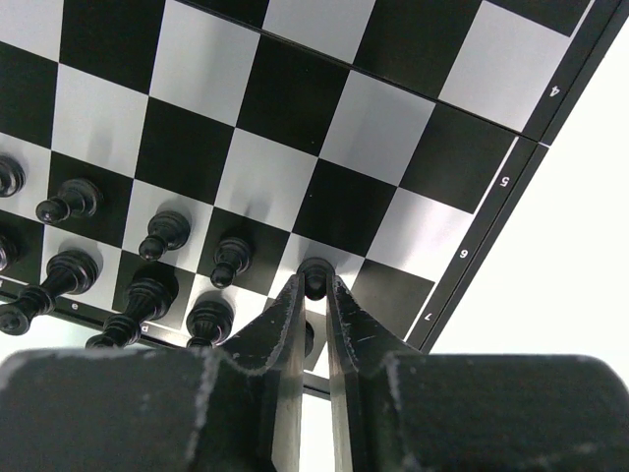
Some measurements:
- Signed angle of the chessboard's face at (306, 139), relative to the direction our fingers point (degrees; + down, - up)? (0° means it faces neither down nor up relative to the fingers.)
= -28
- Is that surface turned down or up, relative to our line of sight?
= Down.
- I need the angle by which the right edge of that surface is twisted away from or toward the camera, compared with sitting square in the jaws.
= Toward the camera by 1 degree.
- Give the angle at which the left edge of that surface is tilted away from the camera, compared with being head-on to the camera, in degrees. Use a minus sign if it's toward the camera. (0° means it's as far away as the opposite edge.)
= 3
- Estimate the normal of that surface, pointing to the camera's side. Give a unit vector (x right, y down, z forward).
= x=-0.04, y=0.39, z=-0.92
